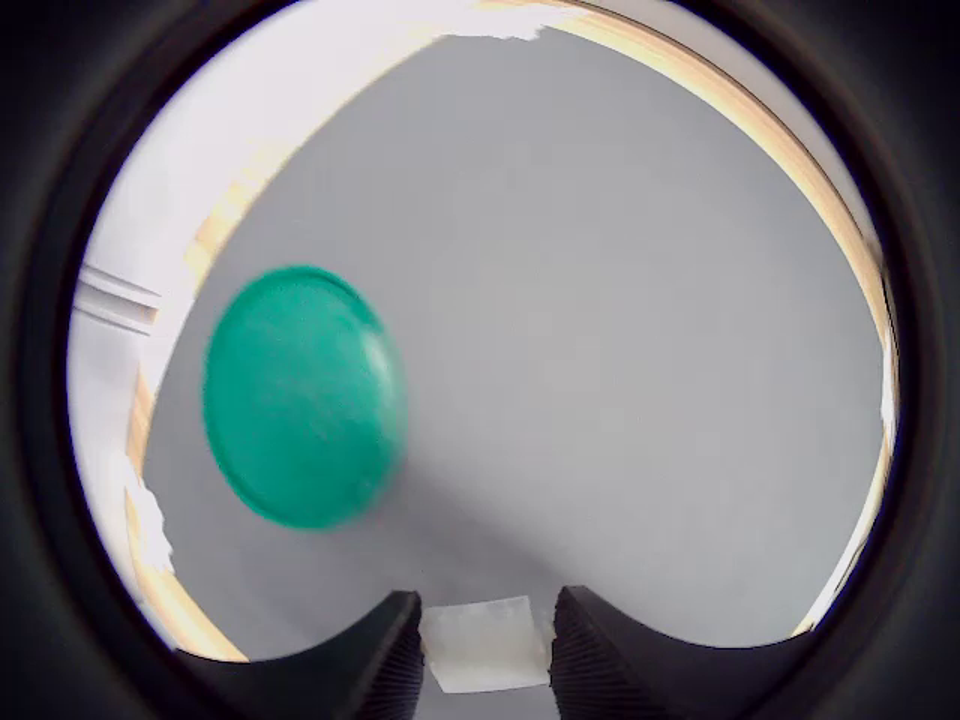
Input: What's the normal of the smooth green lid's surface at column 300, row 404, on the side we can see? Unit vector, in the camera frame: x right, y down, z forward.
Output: (-0.05, -0.12, -0.99)
